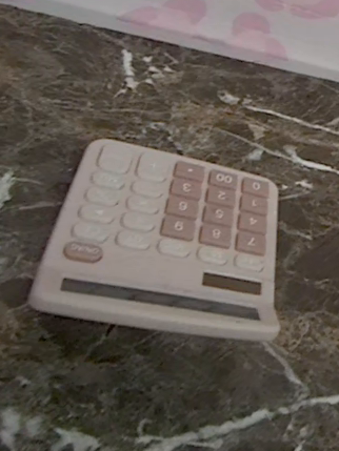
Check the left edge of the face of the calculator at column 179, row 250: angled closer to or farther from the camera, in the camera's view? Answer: closer to the camera
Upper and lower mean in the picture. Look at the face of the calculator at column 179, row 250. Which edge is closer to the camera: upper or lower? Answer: the lower edge
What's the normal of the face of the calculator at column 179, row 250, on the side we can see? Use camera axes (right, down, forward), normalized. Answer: [0.30, -0.71, -0.63]
